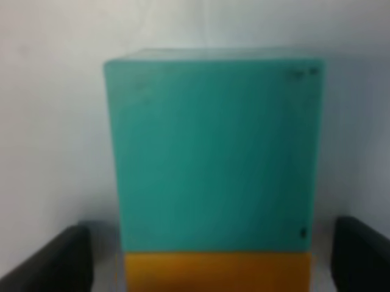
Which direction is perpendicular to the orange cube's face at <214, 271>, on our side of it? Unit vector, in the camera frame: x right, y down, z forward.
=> [0.00, 0.26, -0.96]
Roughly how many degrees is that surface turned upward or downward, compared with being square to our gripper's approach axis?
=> 7 degrees up
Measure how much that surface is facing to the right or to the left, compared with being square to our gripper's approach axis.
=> 2 degrees left
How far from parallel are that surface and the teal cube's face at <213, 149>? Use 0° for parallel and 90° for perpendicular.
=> 3 degrees
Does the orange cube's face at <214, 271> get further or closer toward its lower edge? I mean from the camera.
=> Further
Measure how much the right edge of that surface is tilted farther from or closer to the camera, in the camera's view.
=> 3 degrees farther
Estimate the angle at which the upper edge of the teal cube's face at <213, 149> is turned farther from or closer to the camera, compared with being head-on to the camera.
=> 19 degrees closer
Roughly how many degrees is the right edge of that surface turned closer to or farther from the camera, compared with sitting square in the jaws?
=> 2 degrees closer
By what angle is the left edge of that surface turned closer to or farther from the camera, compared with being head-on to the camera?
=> 3 degrees closer
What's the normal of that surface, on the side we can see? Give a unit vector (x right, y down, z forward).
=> [0.00, 0.32, -0.95]
